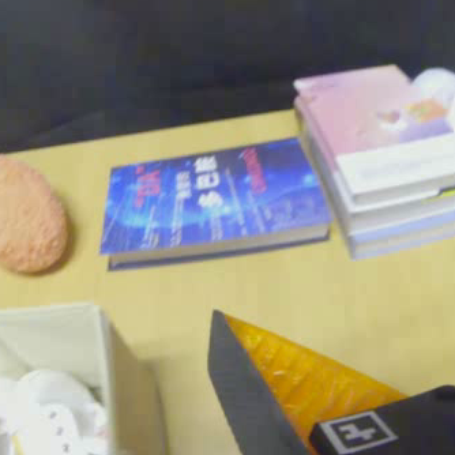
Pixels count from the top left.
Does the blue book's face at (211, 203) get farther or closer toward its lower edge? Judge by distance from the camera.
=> closer
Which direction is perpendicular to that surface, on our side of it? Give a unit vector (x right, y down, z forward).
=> [-0.10, -0.66, -0.74]
